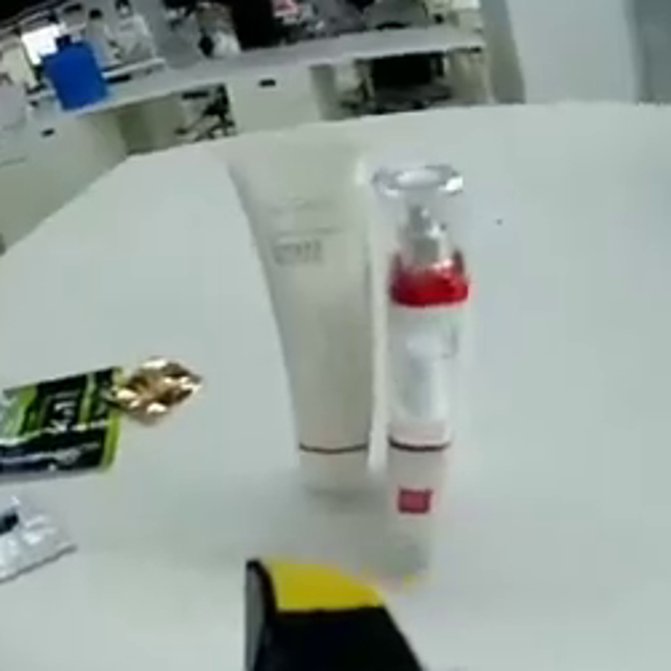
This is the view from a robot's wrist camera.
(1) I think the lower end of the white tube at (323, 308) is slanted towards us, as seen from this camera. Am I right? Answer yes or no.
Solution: no
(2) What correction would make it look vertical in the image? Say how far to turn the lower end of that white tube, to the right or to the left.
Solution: turn it 9° to the left
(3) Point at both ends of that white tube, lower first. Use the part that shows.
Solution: (340, 490) and (283, 131)
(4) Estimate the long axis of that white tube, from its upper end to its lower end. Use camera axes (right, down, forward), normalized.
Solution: x=0.12, y=0.87, z=0.48
